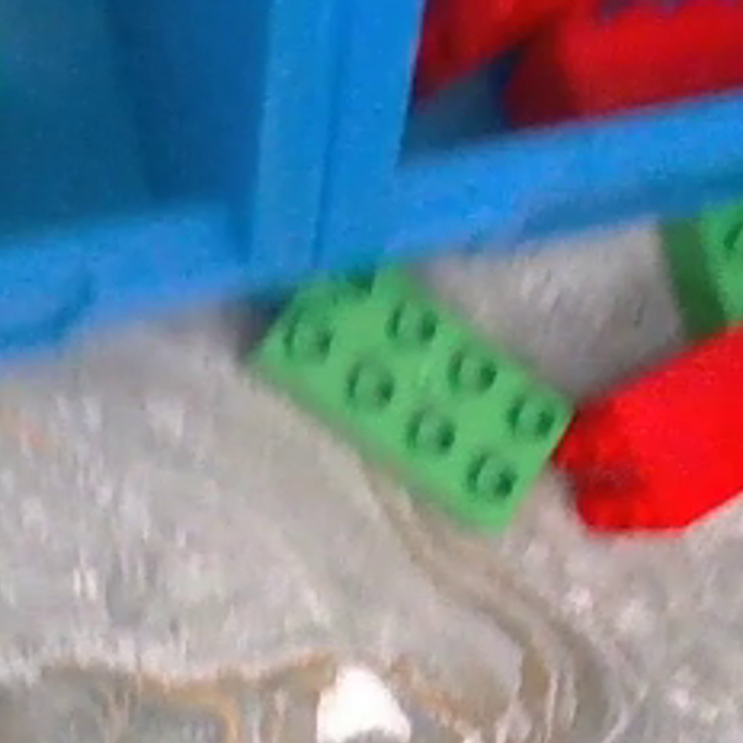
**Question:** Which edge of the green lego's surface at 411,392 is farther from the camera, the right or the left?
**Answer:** the right edge

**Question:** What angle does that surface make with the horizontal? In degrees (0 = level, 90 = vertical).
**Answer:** 3°

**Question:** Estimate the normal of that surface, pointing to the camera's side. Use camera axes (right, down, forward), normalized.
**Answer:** [0.27, -0.10, -0.96]

